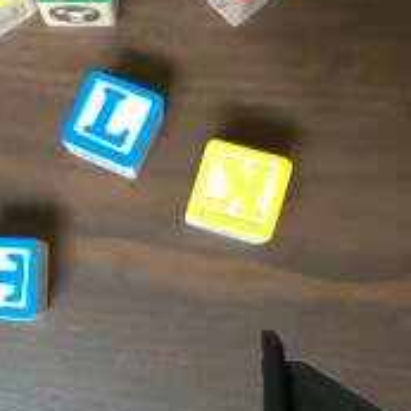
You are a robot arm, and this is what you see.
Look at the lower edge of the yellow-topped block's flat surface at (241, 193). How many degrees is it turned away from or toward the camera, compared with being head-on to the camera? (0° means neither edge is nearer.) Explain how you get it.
Normal (right, down, forward): (0.02, -0.11, -0.99)
Result: 7° toward

